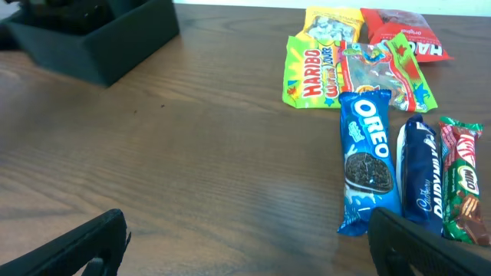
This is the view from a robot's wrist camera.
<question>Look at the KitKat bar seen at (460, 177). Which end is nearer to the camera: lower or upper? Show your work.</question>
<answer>Ends: upper (458, 116); lower (463, 241)
Axis, lower to upper (right, down, forward): [0.44, -0.72, 0.54]
Result: the lower end</answer>
